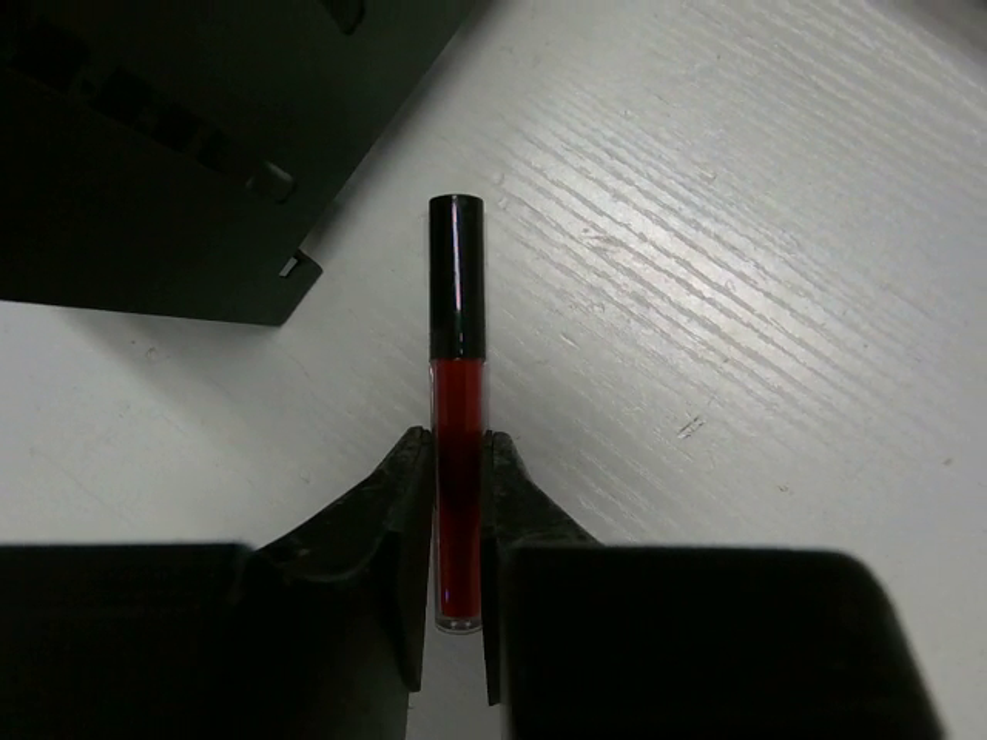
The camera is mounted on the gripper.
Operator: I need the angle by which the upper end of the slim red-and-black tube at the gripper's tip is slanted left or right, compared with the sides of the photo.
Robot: left by 1°
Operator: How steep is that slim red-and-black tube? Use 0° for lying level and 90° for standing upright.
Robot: 2°
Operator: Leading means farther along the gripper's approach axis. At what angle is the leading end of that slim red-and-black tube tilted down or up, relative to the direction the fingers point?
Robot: up by 39°
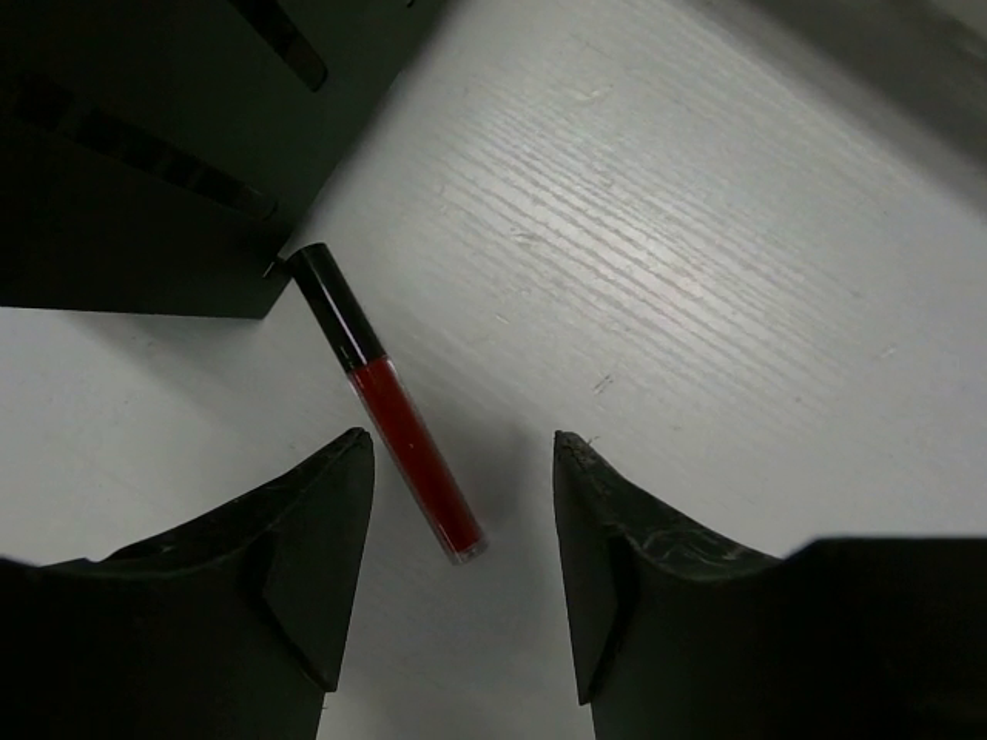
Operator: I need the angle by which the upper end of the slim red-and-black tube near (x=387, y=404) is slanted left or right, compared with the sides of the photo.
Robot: left by 29°
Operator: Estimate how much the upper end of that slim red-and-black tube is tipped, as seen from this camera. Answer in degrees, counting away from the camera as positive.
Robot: -3
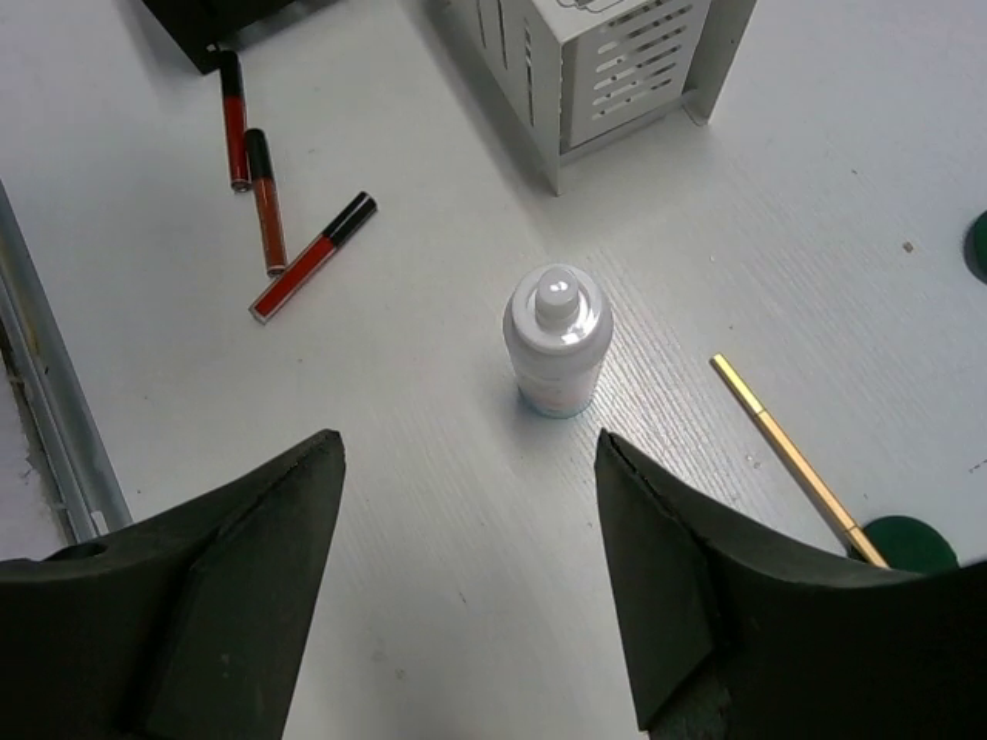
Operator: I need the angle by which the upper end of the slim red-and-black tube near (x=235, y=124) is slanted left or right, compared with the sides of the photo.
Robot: left by 5°
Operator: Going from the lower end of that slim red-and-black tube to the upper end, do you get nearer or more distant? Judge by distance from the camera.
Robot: more distant
